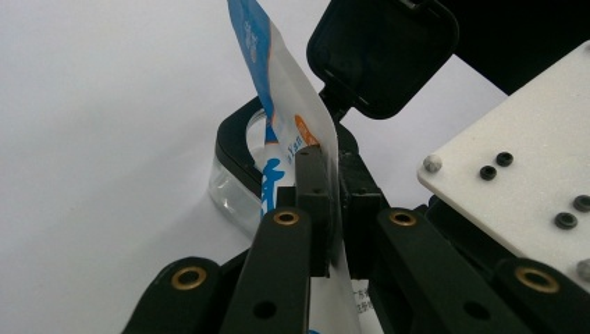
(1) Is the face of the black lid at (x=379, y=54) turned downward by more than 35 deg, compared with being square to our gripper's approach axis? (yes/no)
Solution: no
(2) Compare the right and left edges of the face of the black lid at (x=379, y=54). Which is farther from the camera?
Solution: left
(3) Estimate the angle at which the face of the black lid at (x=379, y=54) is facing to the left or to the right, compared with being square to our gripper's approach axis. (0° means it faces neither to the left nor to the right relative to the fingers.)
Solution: 30 deg left
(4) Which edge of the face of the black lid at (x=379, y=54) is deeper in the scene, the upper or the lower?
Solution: lower
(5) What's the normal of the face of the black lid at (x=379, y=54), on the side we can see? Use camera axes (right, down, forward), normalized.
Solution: x=-0.49, y=0.47, z=-0.73
